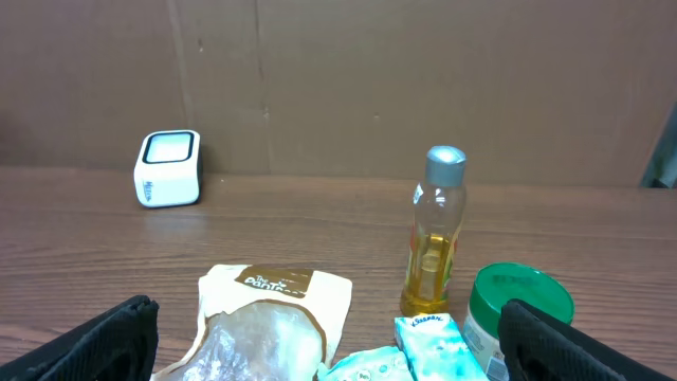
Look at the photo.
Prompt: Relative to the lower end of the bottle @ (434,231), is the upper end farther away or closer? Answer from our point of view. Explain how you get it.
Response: Ends: upper (444,146); lower (424,320)
Axis, lower to upper (right, down, forward): (0.02, -0.95, -0.30)
Result: Closer

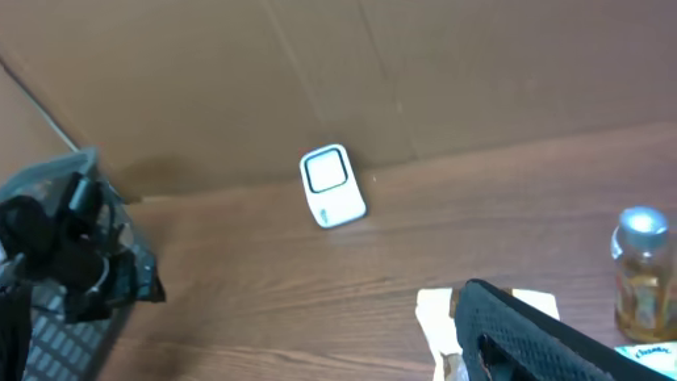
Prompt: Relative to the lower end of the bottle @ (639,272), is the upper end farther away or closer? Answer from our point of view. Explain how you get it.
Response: Ends: upper (644,207); lower (635,340)
Axis, lower to upper (right, down, forward): (-0.25, -0.78, -0.58)
Result: Closer

